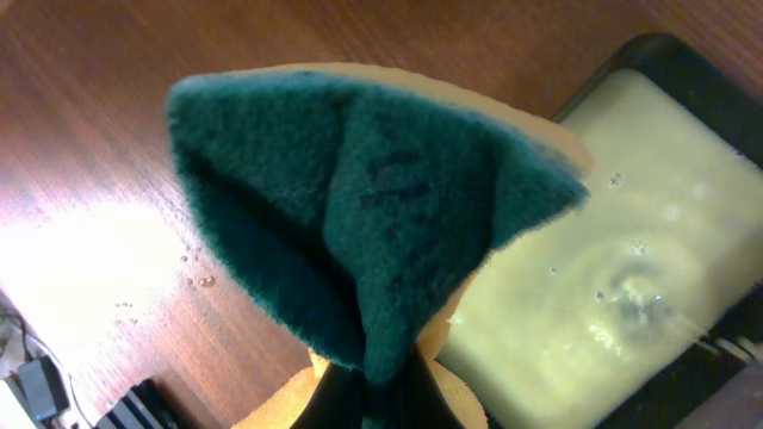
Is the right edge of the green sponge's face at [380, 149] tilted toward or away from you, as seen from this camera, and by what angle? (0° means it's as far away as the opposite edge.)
0 degrees
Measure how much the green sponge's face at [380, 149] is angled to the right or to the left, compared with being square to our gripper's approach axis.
0 degrees
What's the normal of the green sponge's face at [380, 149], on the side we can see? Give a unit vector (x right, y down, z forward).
x=-0.01, y=0.25, z=-0.97
